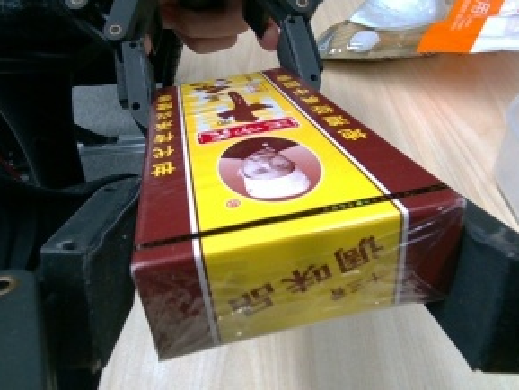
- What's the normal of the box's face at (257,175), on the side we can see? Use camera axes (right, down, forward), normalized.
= (-0.05, -0.83, -0.56)
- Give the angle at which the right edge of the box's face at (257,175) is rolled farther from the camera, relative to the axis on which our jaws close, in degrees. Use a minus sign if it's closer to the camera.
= -5
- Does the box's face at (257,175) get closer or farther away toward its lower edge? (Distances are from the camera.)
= Closer
